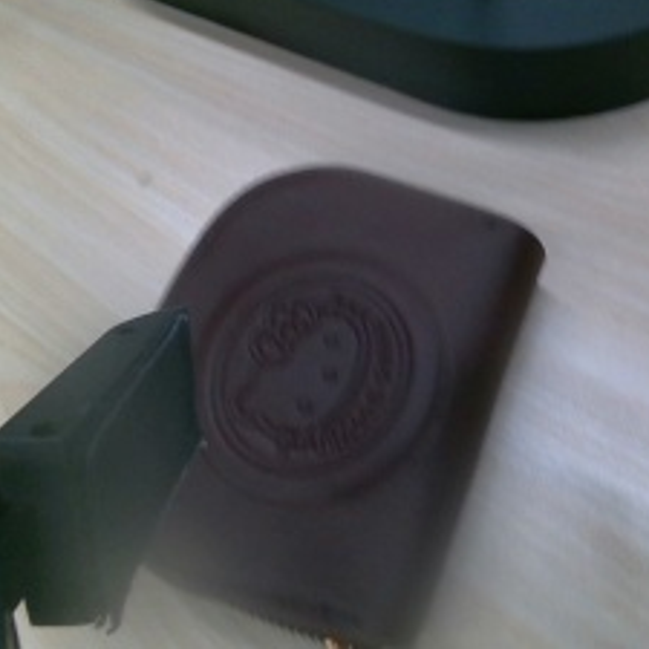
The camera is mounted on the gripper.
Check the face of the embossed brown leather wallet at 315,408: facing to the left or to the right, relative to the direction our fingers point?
to the left
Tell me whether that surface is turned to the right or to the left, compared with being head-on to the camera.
to the left
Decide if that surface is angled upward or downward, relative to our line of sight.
upward
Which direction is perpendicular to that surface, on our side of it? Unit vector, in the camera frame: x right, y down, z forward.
[-0.29, -0.41, -0.87]
